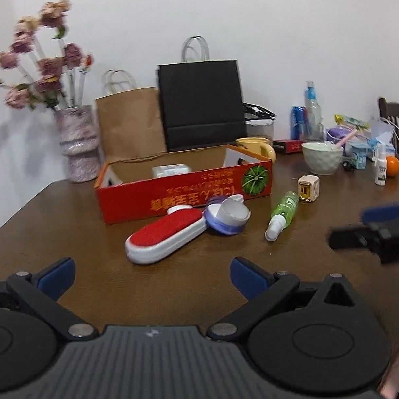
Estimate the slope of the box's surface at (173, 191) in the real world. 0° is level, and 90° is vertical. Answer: 87 deg
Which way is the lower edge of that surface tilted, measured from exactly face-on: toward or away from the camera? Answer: Away from the camera
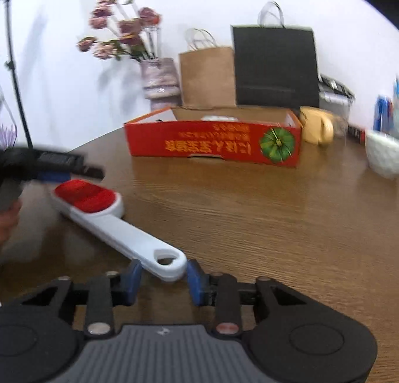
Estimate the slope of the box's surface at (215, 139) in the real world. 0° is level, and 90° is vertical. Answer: 88 deg
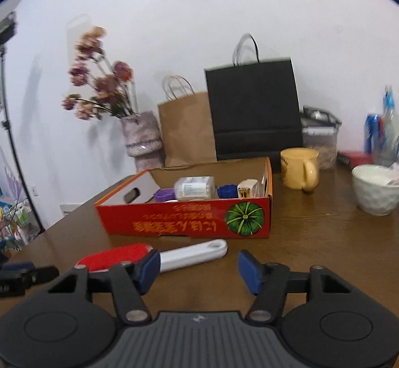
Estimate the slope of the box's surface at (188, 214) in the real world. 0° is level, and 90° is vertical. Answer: 87 deg
